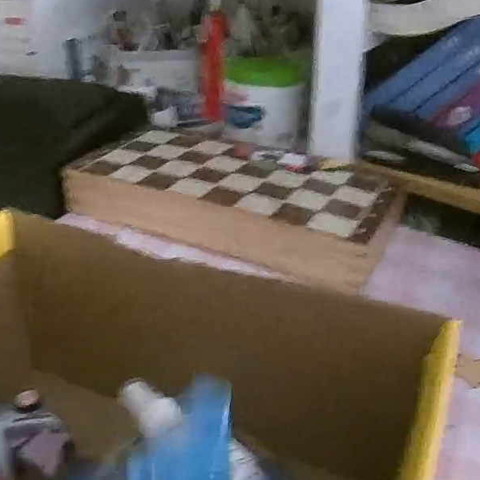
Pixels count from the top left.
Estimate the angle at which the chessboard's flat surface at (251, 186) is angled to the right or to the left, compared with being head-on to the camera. 6 degrees right
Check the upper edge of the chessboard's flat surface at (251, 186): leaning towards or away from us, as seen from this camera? Away
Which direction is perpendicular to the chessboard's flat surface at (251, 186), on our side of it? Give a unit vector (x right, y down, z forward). [0.04, -0.86, -0.51]
